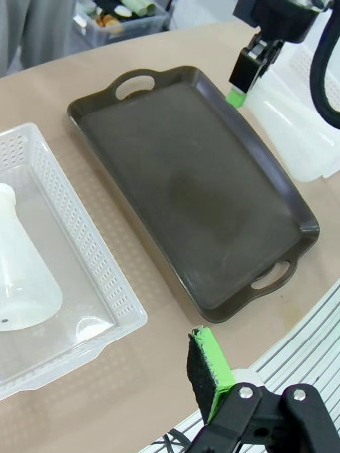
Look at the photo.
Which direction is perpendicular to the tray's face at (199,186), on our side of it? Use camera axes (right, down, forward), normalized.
[0.34, -0.37, -0.87]
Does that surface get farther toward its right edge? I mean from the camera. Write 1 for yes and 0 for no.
1
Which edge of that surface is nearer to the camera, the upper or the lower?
Lower.
